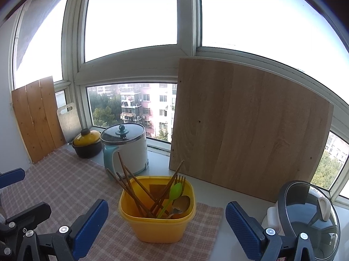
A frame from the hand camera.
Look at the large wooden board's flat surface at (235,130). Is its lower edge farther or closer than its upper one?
farther
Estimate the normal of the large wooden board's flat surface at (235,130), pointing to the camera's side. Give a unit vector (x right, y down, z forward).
(-0.41, 0.21, -0.89)
